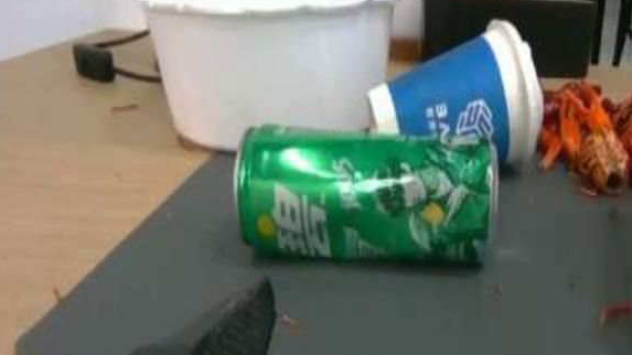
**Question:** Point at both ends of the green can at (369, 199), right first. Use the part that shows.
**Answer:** (496, 211) and (233, 187)

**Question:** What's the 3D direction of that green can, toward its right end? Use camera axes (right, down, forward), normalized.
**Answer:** [0.97, 0.06, -0.23]

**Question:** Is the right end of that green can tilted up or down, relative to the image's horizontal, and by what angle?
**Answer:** Down by 5°.

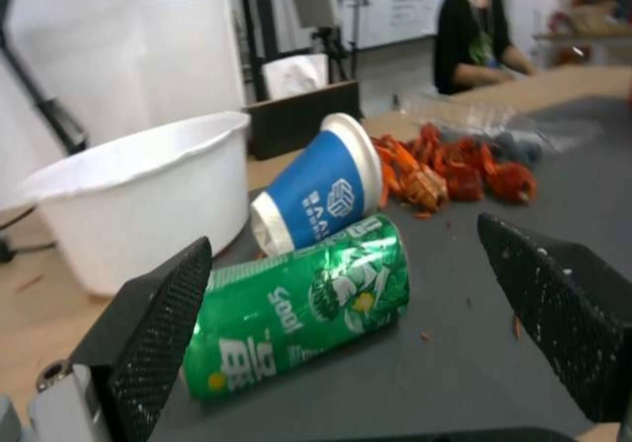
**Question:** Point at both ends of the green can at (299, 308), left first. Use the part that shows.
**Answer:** (181, 358) and (407, 261)

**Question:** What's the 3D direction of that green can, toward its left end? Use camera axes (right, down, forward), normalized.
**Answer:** [-0.94, 0.27, -0.19]

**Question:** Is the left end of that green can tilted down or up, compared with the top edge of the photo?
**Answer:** Down.

